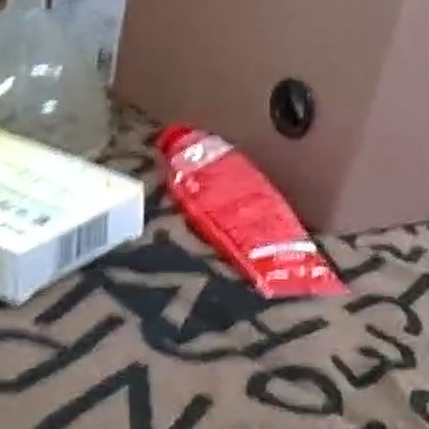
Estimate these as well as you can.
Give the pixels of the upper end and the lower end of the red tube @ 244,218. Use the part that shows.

162,130 and 325,308

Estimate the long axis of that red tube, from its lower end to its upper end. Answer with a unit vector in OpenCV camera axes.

(-0.47, -0.54, 0.70)

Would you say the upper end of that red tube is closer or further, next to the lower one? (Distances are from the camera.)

Further.

